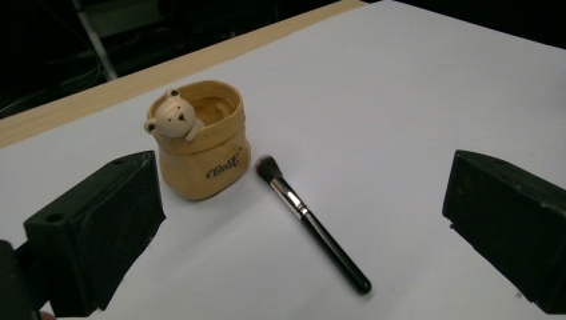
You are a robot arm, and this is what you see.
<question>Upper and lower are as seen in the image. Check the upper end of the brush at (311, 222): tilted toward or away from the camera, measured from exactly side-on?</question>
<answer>away</answer>
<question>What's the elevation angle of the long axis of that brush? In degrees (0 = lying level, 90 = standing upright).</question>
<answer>1 deg</answer>
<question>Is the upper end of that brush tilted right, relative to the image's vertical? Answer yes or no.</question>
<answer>no</answer>
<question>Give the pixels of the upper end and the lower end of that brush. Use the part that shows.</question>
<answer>(258, 159) and (369, 292)</answer>
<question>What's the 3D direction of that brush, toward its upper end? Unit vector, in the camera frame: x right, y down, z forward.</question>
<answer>x=-0.54, y=-0.60, z=0.59</answer>
